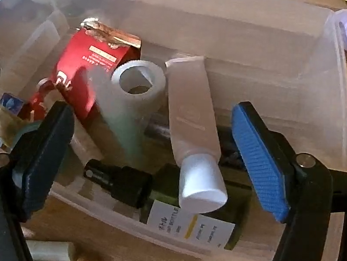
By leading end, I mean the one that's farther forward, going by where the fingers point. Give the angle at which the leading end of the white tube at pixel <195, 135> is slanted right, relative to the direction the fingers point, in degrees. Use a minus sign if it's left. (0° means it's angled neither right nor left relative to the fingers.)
2
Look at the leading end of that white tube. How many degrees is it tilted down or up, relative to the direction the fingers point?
4 degrees up
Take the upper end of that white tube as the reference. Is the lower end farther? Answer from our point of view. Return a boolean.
false
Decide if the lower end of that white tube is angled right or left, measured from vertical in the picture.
right
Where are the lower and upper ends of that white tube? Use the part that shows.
<206, 212> and <182, 57>
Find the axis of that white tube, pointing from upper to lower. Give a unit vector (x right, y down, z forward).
(0.04, 0.62, -0.78)
